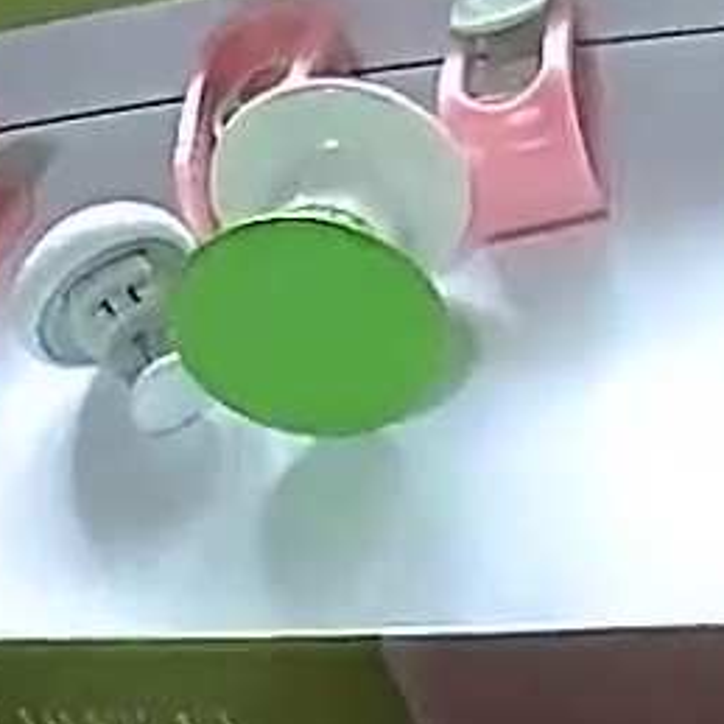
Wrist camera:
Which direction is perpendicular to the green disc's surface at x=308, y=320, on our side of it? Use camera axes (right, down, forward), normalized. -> (-0.15, 0.64, -0.76)
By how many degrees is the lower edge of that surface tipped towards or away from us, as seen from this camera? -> 39° away from us
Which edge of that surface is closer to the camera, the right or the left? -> The right edge
